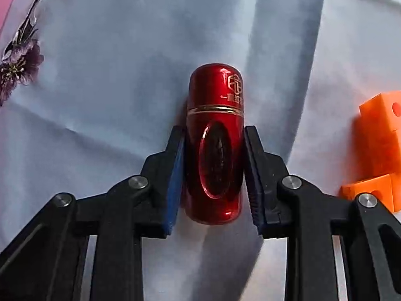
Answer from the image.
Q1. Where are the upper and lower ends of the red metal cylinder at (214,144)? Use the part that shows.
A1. (215,63) and (213,224)

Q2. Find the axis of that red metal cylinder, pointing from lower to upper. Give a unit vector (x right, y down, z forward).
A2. [0.02, -1.00, 0.04]

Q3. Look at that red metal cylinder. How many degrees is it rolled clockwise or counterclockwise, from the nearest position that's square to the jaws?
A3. 1 degree CW

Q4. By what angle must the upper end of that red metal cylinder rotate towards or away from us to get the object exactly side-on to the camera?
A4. Turn it 4 degrees towards us

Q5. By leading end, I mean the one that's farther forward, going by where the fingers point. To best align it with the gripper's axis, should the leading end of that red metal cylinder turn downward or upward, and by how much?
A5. Turn it 54 degrees down

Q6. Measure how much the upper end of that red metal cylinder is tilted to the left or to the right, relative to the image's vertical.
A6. 1 degree right

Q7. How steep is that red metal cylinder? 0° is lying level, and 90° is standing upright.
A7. 3 degrees

